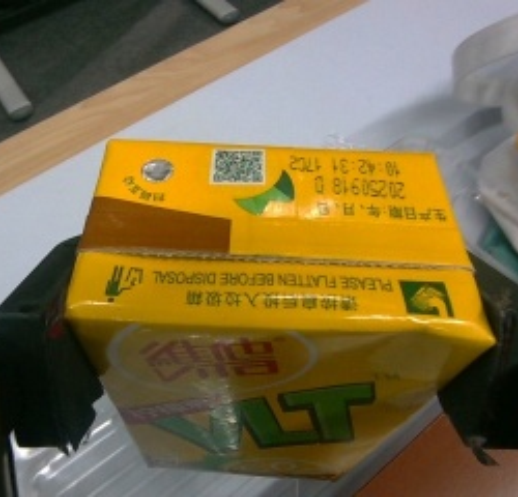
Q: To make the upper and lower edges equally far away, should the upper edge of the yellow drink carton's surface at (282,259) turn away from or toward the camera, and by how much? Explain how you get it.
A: Normal (right, down, forward): x=0.08, y=-0.51, z=-0.86
Result: turn it toward the camera by 29°
